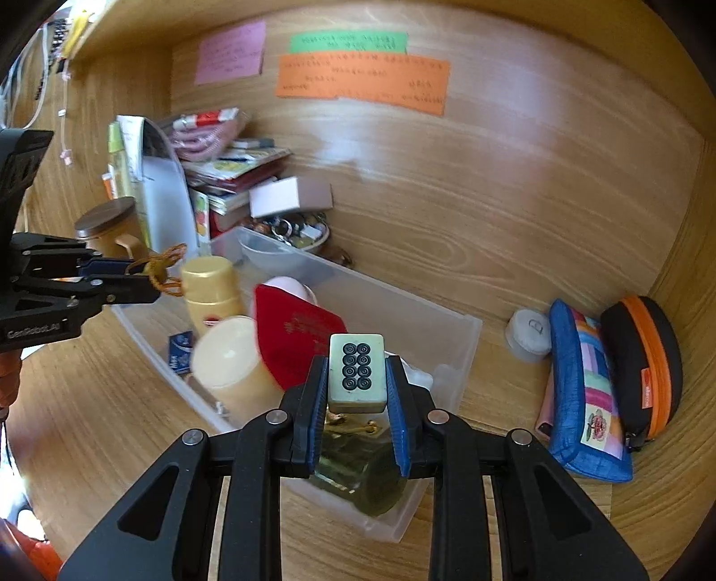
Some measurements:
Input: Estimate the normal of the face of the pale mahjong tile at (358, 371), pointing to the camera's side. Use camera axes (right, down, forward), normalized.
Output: [0.00, -0.67, -0.74]
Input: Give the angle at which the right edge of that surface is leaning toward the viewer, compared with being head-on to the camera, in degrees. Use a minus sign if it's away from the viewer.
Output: 0
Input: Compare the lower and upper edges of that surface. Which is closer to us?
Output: lower
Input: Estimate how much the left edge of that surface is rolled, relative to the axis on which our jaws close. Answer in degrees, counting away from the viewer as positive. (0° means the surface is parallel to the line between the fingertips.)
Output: 1
